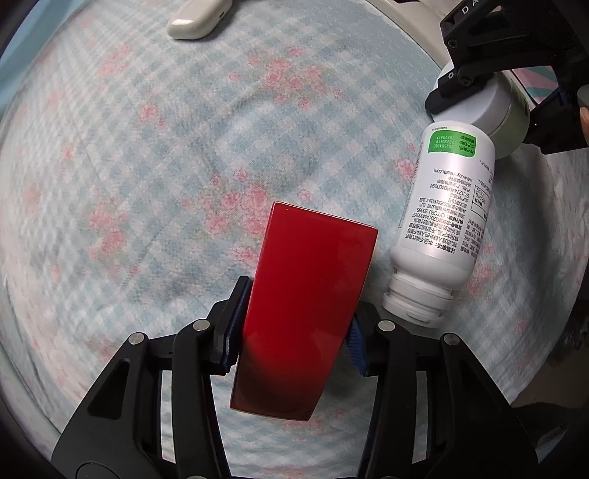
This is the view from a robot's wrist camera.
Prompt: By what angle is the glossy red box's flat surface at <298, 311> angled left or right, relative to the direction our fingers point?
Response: 2 degrees right.

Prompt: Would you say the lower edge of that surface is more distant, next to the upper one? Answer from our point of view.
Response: Yes.

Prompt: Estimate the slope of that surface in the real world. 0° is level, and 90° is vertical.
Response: 1 degree.

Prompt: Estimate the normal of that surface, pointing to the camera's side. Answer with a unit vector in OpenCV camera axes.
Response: (0.04, 0.07, -1.00)

